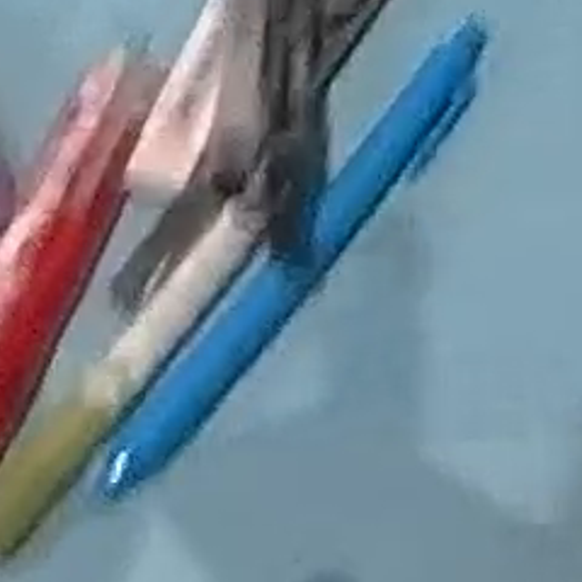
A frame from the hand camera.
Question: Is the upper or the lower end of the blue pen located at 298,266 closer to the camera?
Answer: Lower

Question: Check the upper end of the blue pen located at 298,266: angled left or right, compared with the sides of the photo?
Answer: Right

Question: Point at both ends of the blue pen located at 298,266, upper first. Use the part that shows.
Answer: 485,27 and 100,492

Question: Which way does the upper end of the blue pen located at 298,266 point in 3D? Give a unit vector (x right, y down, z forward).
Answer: (0.57, -0.76, 0.32)

